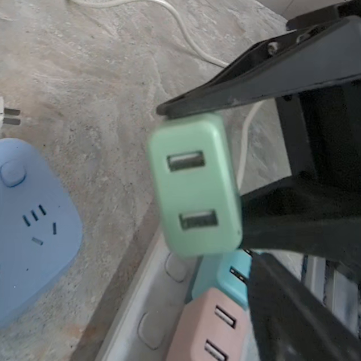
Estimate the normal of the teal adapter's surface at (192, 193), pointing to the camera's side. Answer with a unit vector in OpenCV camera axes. (-0.09, 0.25, -0.96)
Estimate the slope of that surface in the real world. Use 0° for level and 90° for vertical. 54 degrees.
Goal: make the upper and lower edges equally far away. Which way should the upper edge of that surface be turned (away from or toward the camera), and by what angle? Turn it 16 degrees away from the camera.
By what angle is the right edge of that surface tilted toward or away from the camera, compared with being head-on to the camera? 4 degrees toward.
